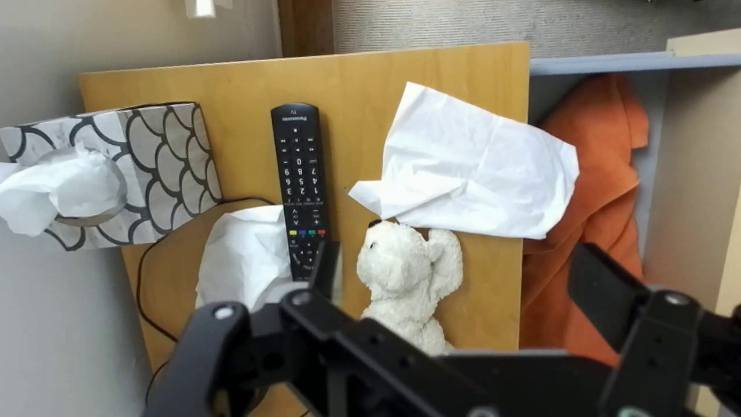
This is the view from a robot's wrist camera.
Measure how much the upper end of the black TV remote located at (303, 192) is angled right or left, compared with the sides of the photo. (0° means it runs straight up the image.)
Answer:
3 degrees left
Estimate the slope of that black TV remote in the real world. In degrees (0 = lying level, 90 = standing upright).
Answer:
2 degrees
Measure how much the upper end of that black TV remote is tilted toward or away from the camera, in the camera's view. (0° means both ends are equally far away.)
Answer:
17 degrees toward the camera
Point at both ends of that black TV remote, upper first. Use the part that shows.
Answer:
(298, 103) and (308, 280)
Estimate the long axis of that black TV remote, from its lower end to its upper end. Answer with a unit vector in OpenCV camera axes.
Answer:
(-0.01, -0.95, -0.31)
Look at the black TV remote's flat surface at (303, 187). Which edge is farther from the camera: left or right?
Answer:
the left edge
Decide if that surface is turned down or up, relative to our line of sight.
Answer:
down
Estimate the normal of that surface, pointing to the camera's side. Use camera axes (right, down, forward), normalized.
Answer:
(-0.11, 0.31, -0.94)
